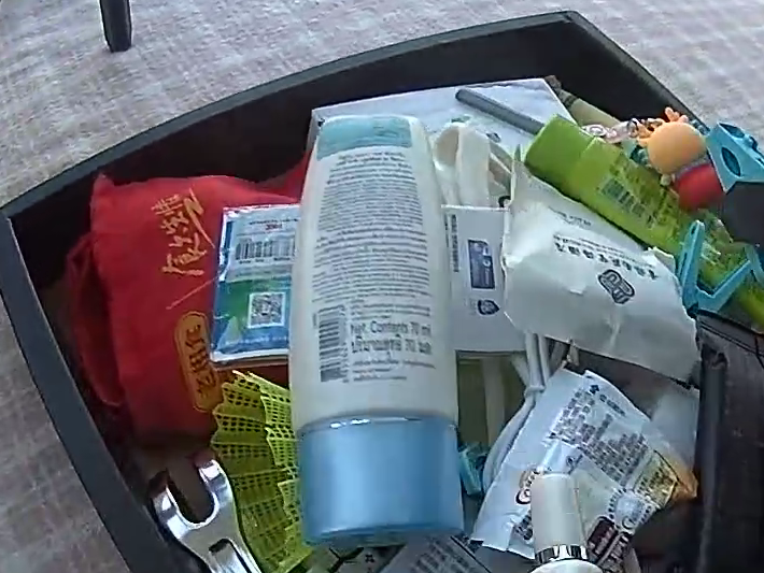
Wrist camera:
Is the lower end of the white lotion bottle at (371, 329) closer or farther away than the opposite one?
closer
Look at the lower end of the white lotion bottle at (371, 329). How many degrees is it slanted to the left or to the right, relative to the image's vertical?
right by 1°
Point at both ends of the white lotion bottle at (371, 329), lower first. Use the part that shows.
(383, 543) and (373, 115)
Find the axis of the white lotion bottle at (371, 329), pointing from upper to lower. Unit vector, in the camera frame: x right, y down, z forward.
(0.03, 0.86, -0.50)
